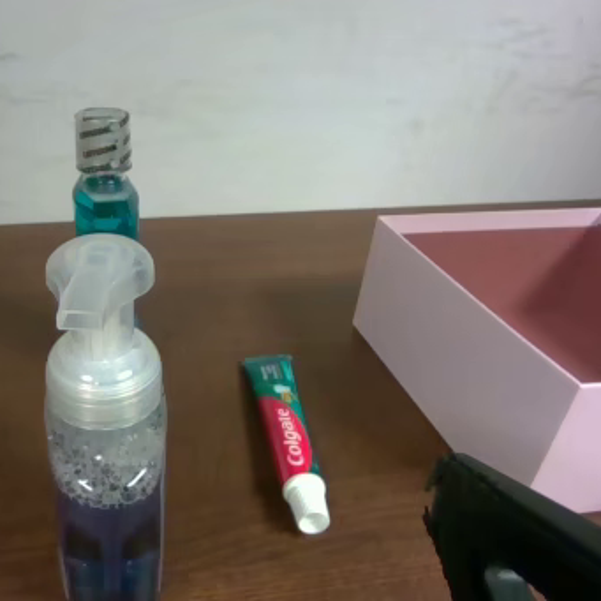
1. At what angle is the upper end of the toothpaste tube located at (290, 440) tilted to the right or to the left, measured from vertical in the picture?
left by 16 degrees
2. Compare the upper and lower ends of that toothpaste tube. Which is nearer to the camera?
lower
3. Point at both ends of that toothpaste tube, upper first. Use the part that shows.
(265, 355) and (316, 533)
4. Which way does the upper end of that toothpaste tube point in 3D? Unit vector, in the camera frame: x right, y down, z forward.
[-0.22, -0.51, 0.83]
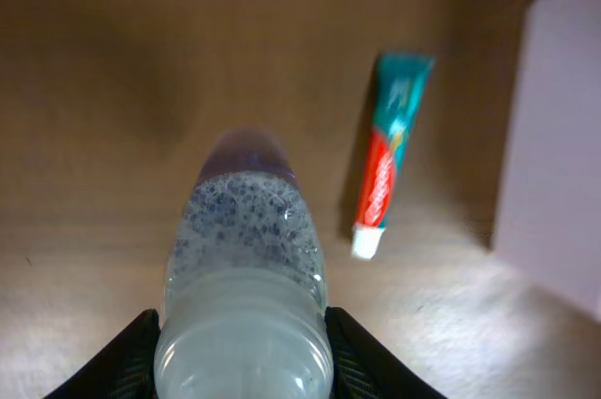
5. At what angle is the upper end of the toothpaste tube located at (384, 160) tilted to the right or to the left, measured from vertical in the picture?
right by 13 degrees
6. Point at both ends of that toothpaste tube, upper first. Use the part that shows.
(408, 54) and (361, 258)
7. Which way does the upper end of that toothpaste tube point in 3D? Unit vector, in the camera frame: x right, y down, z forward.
[0.19, -0.97, -0.14]
